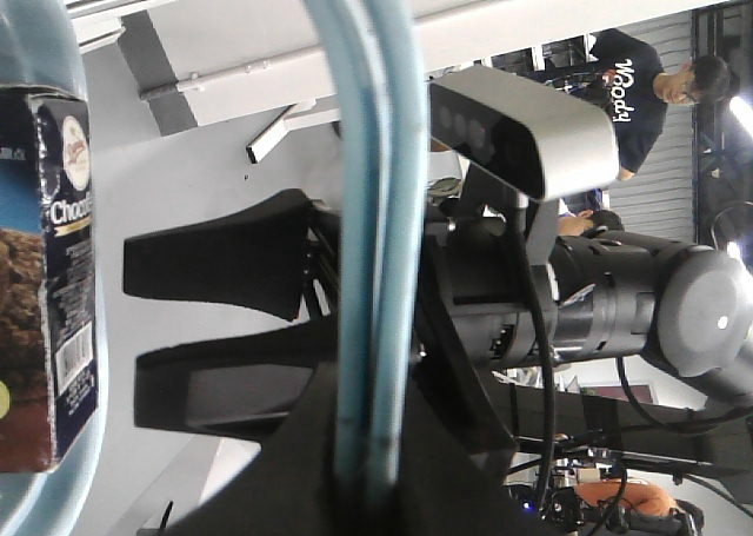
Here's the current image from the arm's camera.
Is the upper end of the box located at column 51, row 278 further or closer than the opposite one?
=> closer
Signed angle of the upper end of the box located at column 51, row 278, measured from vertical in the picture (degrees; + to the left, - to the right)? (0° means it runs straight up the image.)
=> 2
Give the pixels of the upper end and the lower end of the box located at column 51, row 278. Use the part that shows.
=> column 45, row 89 and column 57, row 468
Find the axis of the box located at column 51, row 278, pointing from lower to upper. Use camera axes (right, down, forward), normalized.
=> (0.04, -0.99, -0.15)
